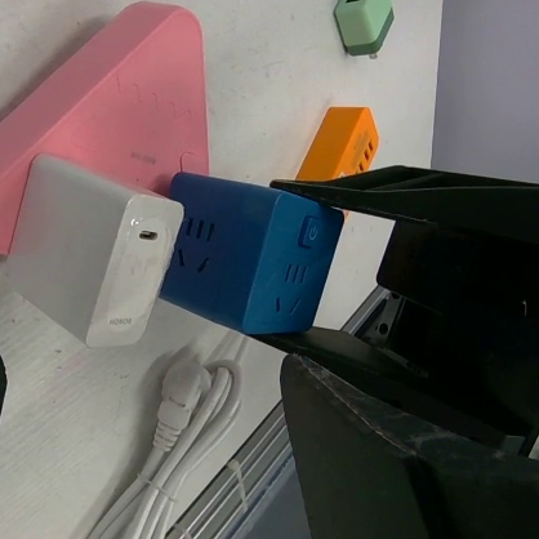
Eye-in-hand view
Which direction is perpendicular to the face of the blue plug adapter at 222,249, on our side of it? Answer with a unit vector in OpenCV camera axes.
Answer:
[-0.50, -0.06, -0.87]
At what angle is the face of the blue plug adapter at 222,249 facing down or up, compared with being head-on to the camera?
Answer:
up by 6°
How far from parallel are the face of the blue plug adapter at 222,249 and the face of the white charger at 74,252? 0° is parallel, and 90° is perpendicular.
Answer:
2°
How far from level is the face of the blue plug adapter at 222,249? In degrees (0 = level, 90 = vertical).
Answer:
90°
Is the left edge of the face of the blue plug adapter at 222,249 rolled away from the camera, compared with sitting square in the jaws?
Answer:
yes
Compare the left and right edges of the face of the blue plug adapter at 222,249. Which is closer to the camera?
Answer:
right
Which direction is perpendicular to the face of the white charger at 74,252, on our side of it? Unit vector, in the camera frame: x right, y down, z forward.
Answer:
[-0.47, -0.06, -0.88]
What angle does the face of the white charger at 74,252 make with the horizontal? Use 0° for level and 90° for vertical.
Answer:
89°
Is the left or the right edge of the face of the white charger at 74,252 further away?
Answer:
left
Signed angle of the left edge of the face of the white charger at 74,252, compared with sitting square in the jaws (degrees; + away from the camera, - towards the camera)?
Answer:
40
